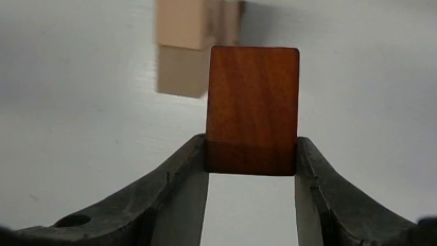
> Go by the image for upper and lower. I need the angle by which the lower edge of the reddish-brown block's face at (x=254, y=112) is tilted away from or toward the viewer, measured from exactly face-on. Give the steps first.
Normal (right, down, forward): x=-0.14, y=-0.03, z=-0.99
Result: 3 degrees toward.
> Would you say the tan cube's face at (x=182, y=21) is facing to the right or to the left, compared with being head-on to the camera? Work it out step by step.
Normal (right, down, forward): x=-0.30, y=0.31, z=-0.90
Result: Left.
